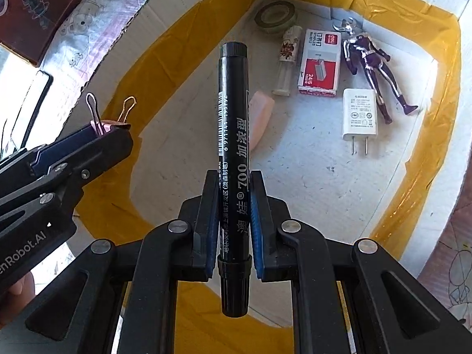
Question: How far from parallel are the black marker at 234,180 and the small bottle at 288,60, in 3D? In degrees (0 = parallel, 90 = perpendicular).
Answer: 14 degrees

